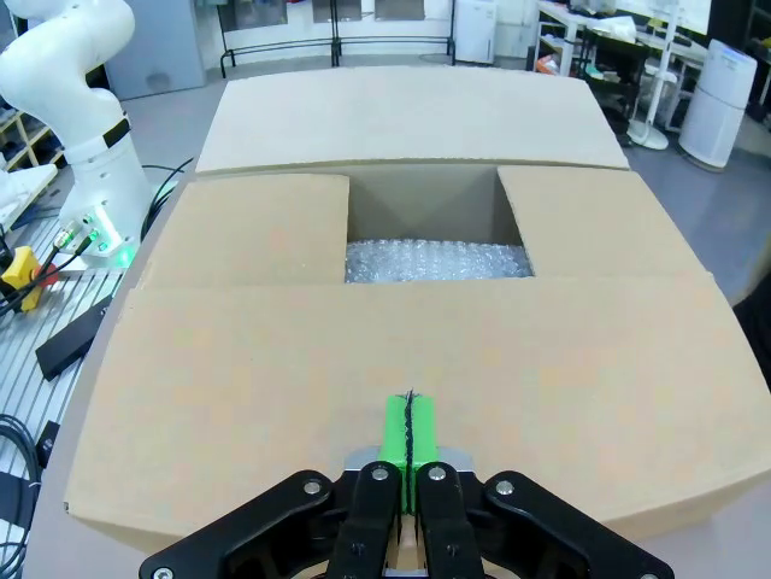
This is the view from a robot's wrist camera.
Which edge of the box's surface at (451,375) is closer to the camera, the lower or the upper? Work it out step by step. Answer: Normal (right, down, forward): (-0.02, -0.67, -0.74)
Result: Lower.
